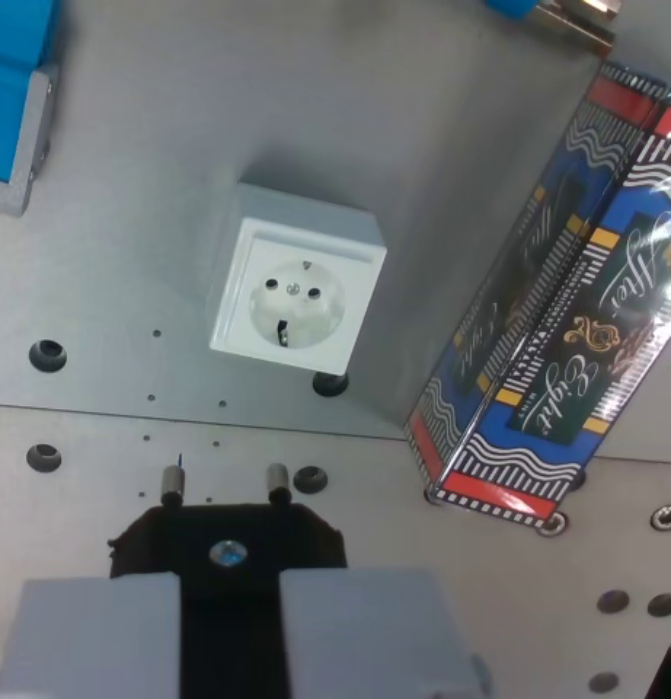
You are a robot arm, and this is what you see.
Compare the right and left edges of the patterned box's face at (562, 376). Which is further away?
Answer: right
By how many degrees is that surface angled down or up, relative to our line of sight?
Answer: down by 30°
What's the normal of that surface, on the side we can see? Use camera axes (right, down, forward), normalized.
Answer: x=0.13, y=0.45, z=-0.88
